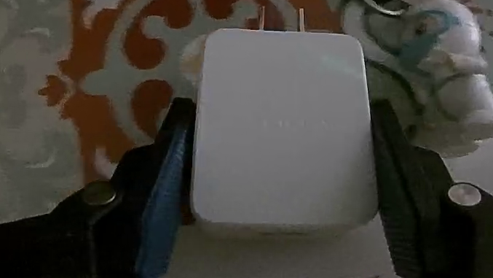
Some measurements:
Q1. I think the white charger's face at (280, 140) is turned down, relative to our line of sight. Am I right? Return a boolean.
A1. False

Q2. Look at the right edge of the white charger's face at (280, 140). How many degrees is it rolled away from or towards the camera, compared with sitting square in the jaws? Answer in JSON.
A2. {"direction": "away", "degrees": 4}

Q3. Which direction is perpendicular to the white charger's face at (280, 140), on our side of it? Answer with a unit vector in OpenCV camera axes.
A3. [0.02, -0.30, -0.95]

